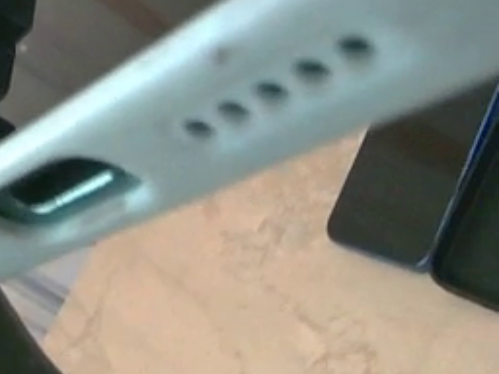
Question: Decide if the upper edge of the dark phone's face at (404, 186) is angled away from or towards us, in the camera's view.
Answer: Away

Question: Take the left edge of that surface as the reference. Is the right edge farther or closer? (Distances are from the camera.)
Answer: Closer

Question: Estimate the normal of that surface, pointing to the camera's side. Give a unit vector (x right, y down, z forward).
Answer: (-0.73, -0.42, -0.54)

